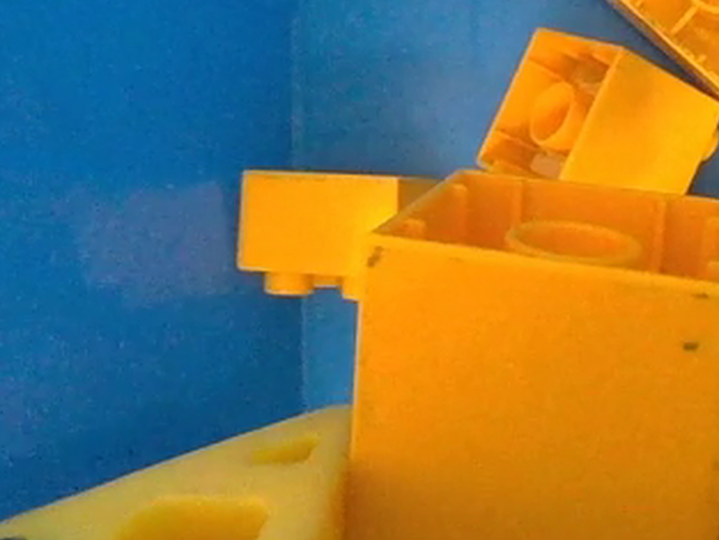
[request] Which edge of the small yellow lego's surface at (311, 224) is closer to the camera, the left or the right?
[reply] The right edge.
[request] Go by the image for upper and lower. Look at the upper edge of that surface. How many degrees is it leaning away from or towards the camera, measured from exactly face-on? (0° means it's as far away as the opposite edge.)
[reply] Towards the camera by 1°.
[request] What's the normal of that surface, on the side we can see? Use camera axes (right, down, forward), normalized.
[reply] x=-0.35, y=0.07, z=-0.93
